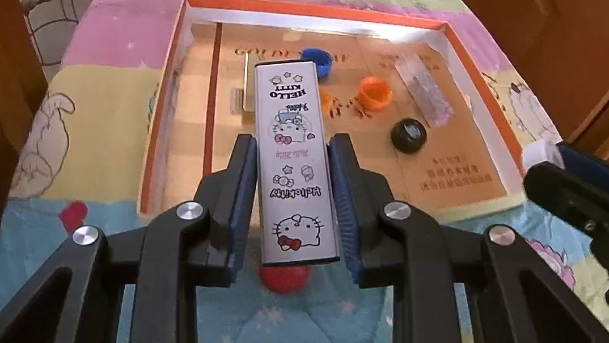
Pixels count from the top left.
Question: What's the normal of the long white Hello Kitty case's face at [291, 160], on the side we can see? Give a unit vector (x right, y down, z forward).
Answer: [-0.02, -0.31, -0.95]

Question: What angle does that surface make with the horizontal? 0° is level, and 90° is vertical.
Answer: 17°.

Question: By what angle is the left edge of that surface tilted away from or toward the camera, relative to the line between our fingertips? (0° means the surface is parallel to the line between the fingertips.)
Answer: Away from the camera by 3°.

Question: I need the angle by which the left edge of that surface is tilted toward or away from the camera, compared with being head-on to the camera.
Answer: Away from the camera by 3°.

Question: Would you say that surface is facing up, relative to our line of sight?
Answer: Yes.

